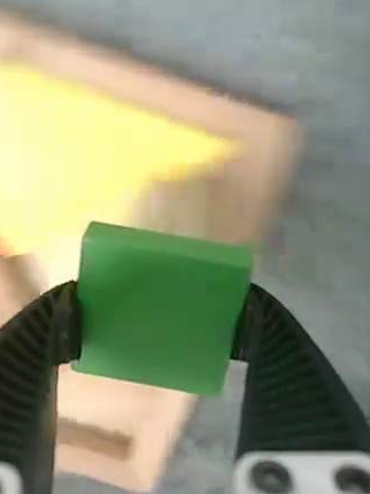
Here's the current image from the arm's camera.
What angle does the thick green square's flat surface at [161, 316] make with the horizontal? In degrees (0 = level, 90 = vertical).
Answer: 10 degrees
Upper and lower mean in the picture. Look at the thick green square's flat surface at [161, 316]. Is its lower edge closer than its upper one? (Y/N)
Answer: N
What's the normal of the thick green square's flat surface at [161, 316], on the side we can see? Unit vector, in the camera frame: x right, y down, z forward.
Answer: (-0.01, 0.40, -0.92)
